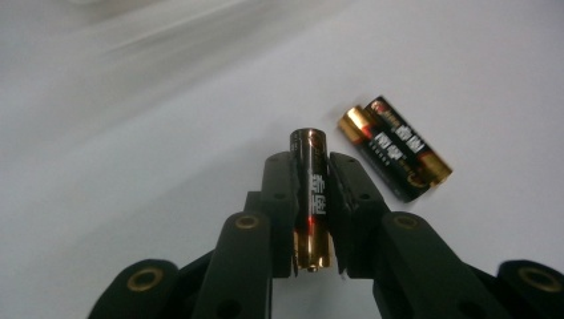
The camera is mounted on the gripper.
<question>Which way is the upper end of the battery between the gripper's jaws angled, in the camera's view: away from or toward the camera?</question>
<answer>away</answer>
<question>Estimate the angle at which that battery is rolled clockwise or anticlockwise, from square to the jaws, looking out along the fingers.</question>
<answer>clockwise by 2°</answer>
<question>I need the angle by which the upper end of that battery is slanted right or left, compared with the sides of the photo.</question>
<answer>0°</answer>
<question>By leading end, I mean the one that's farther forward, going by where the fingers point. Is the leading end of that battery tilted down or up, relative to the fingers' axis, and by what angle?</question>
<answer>up by 54°</answer>
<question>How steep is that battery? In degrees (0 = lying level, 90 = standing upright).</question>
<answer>4°</answer>
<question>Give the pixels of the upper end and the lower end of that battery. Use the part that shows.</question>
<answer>(311,129) and (311,271)</answer>
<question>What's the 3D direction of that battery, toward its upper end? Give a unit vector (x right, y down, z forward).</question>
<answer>x=0.03, y=-0.95, z=0.31</answer>
